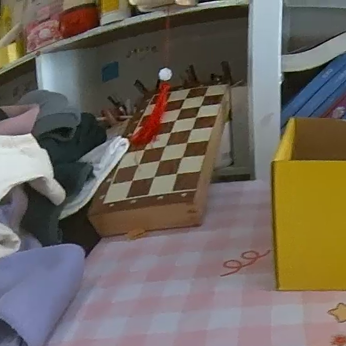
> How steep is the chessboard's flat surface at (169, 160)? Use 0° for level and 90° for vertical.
25 degrees.
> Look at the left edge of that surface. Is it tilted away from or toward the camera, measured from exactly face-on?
Away.
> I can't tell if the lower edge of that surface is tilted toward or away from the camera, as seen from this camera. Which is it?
Toward.
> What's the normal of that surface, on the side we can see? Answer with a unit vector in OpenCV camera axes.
[-0.27, -0.73, -0.63]
